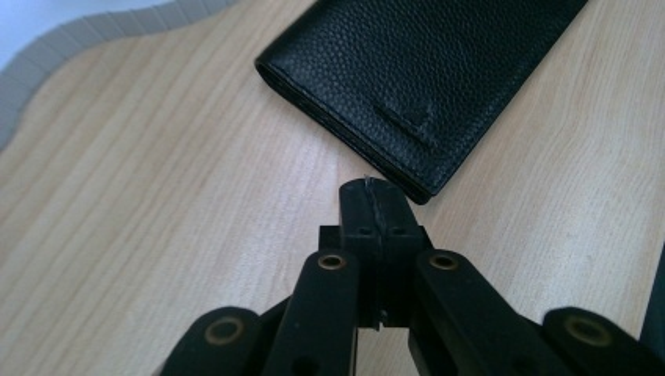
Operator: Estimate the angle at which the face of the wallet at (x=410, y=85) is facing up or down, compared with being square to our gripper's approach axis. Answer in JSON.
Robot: {"direction": "up", "degrees": 31}
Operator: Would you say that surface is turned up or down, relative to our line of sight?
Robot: up
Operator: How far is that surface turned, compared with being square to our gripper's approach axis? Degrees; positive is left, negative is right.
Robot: -1
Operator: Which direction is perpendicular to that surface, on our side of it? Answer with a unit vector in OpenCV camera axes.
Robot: (0.01, -0.24, -0.97)
